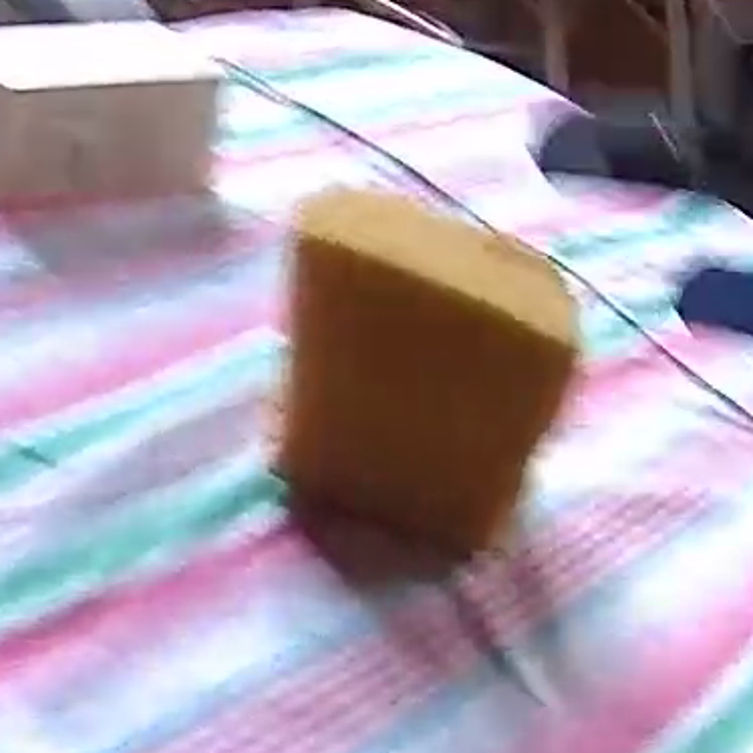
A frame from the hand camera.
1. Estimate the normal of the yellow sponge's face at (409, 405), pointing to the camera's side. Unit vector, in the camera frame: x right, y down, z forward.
(-0.09, 0.45, -0.89)
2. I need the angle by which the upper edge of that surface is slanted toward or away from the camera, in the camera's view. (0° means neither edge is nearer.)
toward the camera by 28°
